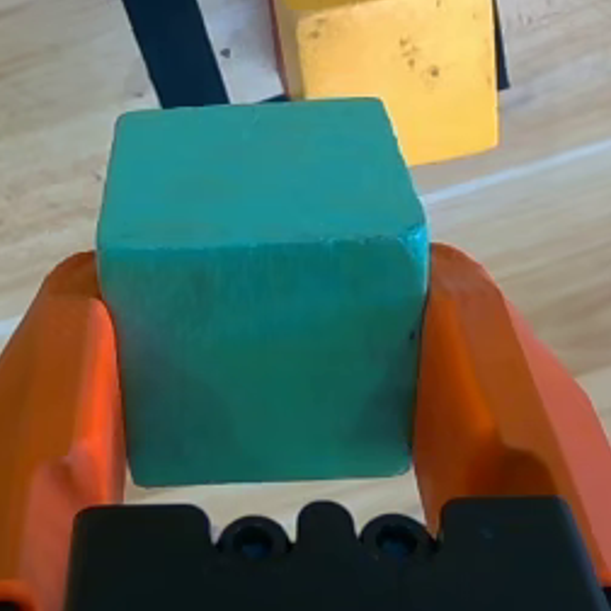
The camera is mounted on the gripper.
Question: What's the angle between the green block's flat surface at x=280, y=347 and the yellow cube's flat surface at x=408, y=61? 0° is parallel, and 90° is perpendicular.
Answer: 4 degrees

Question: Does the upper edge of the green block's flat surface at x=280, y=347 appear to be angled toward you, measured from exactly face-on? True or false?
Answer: true

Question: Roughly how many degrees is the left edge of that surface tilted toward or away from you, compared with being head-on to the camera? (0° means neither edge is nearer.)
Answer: toward me by 3 degrees

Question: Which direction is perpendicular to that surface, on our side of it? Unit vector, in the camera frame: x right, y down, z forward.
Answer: (0.07, 0.56, -0.83)

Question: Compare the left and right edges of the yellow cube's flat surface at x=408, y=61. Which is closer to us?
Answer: the left edge

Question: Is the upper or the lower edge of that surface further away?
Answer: the lower edge

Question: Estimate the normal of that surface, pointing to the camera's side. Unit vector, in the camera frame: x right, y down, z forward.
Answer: (0.14, 0.55, -0.82)

